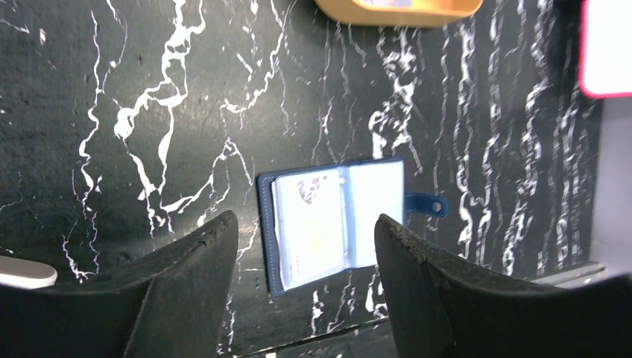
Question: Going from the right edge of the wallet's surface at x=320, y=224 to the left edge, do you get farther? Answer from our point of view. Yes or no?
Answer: no

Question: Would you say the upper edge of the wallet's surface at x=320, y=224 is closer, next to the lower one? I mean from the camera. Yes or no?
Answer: yes

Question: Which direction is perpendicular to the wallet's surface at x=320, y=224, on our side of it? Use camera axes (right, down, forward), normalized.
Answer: (0.50, 0.07, -0.86)

